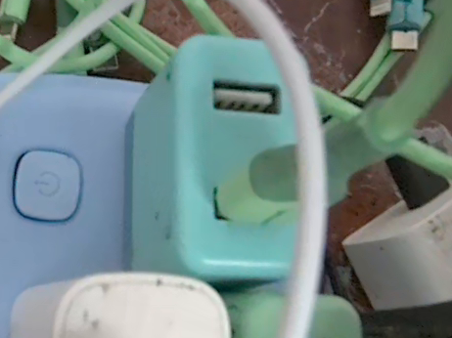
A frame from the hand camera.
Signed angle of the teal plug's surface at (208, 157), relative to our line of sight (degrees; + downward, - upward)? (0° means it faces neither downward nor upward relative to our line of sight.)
-13
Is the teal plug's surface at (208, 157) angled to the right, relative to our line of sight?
Yes
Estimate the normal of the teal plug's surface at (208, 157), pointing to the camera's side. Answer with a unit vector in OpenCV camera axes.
[0.26, -0.21, -0.94]
